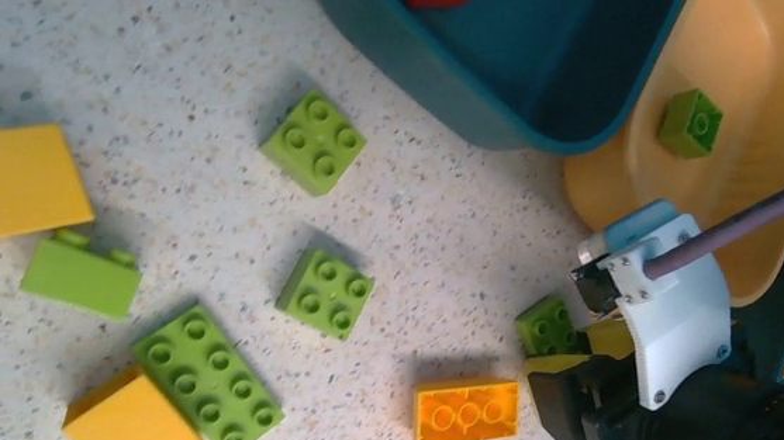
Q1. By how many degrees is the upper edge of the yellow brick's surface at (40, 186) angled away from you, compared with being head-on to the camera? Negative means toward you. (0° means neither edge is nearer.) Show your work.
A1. Normal (right, down, forward): x=0.42, y=-0.05, z=-0.91
Result: 5

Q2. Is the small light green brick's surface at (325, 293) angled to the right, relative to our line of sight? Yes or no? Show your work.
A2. Normal (right, down, forward): x=0.42, y=-0.06, z=-0.90
Result: yes

